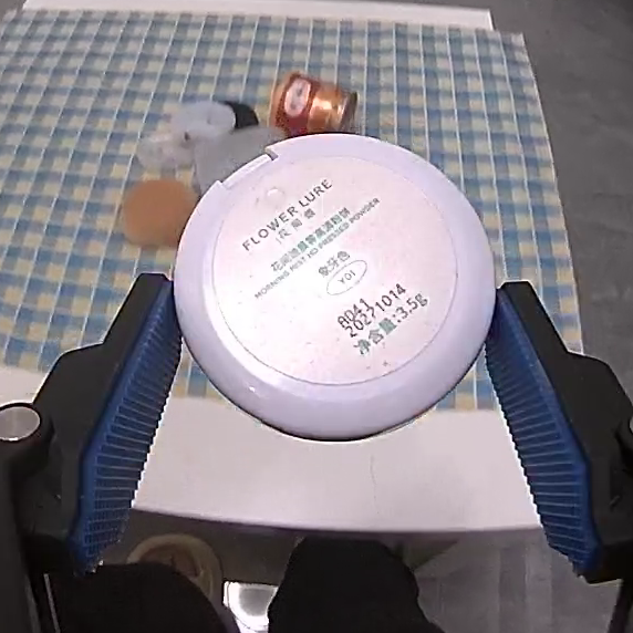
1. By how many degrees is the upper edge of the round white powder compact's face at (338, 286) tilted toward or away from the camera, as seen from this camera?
17° away
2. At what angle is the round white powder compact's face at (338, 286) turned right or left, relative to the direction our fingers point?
1° left
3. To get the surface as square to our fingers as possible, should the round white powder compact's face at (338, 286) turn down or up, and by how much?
turn it 45° down
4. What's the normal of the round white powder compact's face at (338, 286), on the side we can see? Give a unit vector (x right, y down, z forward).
(-0.02, -0.24, -0.97)
